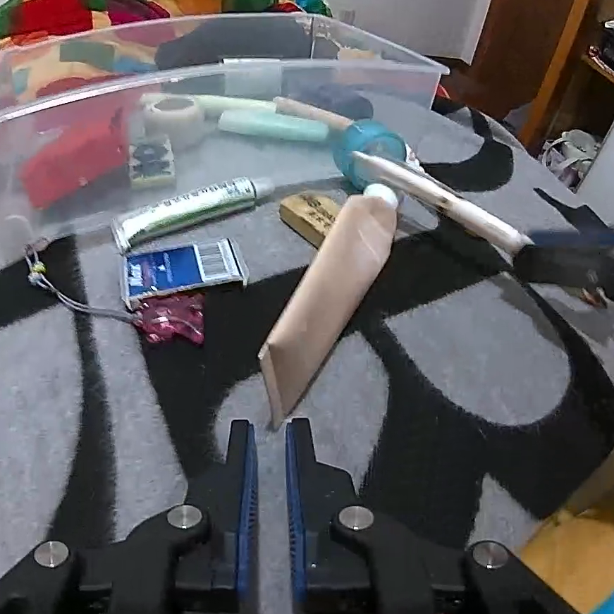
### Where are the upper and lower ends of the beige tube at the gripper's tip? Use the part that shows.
<389, 188> and <259, 418>

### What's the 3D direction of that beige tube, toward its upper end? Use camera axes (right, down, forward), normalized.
x=0.43, y=-0.72, z=0.55

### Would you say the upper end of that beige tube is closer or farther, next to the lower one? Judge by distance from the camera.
farther

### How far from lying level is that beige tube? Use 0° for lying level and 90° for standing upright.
8 degrees

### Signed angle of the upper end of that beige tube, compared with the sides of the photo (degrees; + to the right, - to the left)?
29

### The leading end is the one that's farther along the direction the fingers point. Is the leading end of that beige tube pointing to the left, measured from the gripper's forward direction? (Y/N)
N

